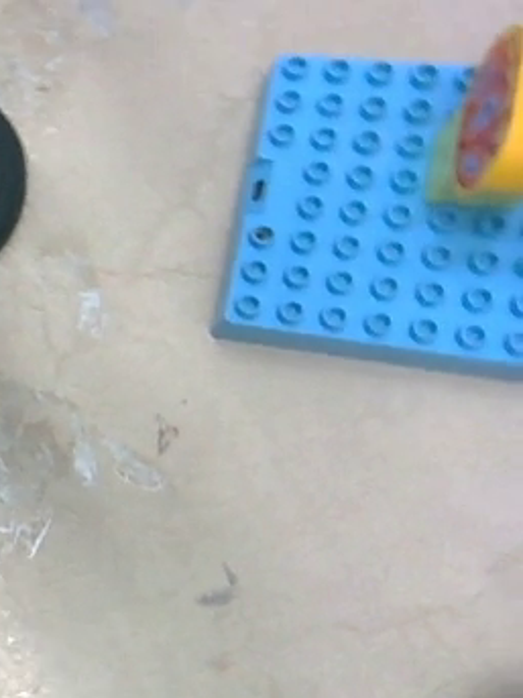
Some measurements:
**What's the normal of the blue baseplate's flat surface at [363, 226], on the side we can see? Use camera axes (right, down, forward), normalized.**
x=0.30, y=-0.32, z=-0.90

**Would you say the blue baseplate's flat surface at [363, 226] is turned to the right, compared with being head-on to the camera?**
Yes.

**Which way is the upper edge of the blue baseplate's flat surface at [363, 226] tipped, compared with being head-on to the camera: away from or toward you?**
Away from me.

